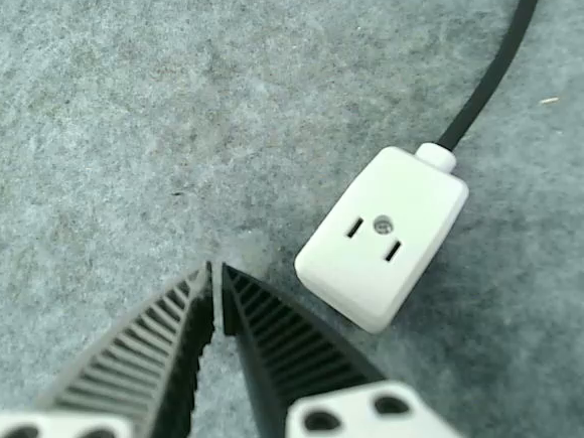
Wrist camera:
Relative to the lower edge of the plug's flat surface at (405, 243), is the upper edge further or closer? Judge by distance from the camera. further
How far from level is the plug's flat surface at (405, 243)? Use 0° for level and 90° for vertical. 5 degrees
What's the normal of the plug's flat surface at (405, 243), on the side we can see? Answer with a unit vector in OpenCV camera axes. (-0.12, -0.26, -0.96)
